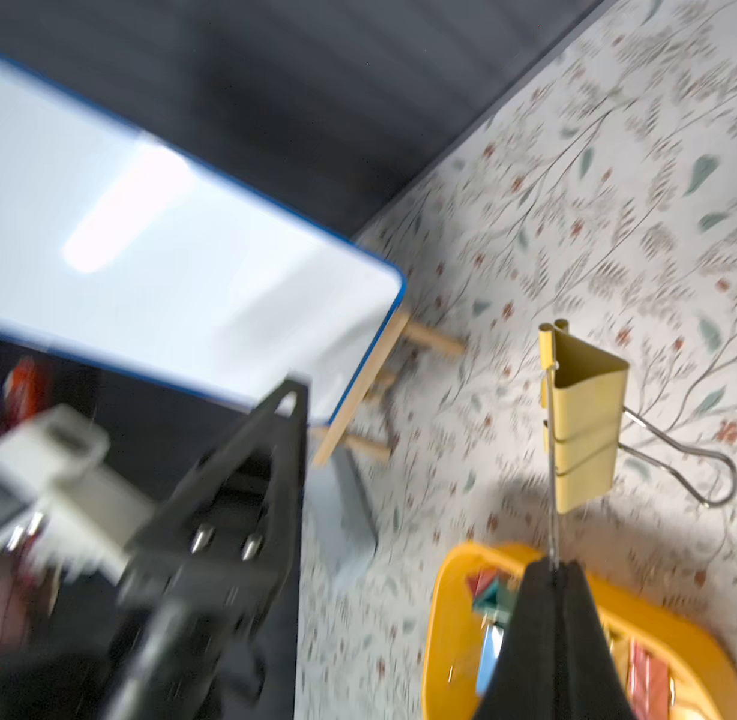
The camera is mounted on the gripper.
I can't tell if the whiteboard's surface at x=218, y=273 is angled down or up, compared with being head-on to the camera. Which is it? down
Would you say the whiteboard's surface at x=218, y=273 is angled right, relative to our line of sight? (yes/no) no
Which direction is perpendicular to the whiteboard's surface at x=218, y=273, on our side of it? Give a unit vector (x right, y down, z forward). x=-0.14, y=0.58, z=-0.80
